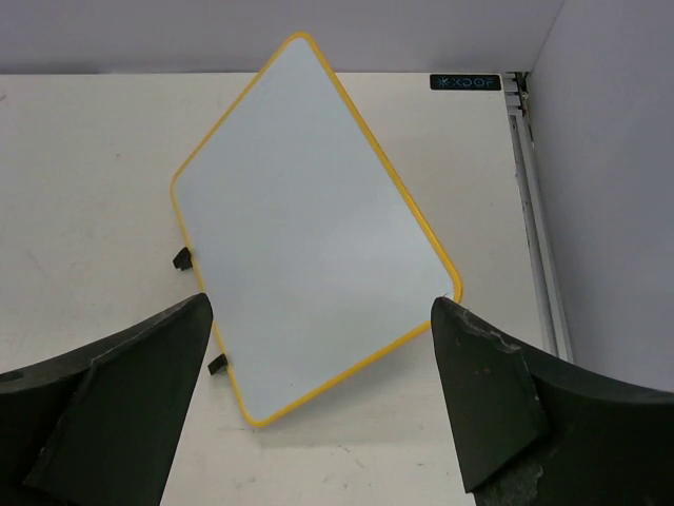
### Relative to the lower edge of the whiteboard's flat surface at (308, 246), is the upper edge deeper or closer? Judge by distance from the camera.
Deeper

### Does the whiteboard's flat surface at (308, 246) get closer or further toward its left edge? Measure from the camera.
Further

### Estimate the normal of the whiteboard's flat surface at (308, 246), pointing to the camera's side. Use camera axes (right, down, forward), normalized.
[-0.58, -0.10, -0.81]

